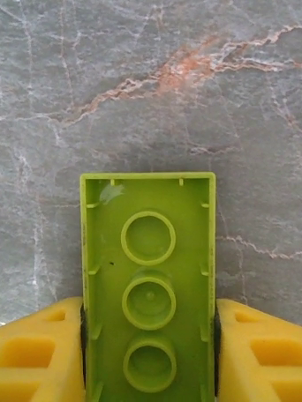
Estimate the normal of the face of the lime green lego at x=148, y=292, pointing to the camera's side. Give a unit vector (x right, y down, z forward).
[-0.08, 0.09, -0.99]

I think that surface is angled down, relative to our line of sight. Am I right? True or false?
true

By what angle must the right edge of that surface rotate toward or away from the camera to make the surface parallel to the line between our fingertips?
turn it away from the camera by 4 degrees

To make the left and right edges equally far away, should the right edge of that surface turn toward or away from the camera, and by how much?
turn it away from the camera by 5 degrees

